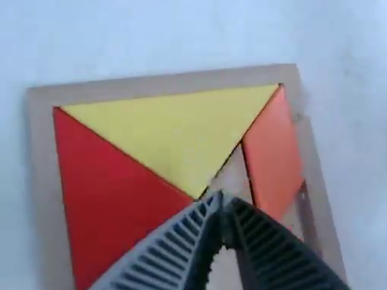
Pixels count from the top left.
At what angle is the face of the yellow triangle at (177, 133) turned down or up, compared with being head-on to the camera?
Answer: 12 degrees up
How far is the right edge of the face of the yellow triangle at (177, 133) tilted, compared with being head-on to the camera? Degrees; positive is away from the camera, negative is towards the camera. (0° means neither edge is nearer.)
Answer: 0
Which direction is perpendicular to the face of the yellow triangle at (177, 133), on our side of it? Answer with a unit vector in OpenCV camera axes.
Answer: (0.04, -0.17, -0.98)
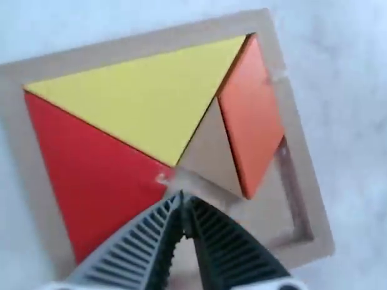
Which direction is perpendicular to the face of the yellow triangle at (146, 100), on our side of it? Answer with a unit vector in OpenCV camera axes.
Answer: (0.10, -0.03, -0.99)
